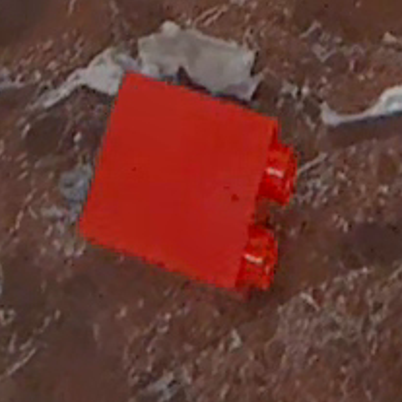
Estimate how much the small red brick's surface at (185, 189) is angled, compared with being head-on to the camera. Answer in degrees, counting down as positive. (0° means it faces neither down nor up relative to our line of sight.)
-8

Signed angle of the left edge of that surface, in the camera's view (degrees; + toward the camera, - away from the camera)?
-7

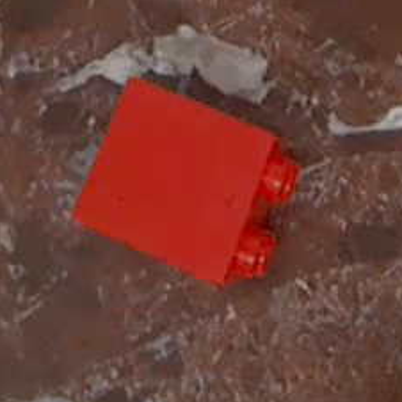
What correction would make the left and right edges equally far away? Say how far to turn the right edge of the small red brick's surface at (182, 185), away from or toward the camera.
turn it away from the camera by 11 deg

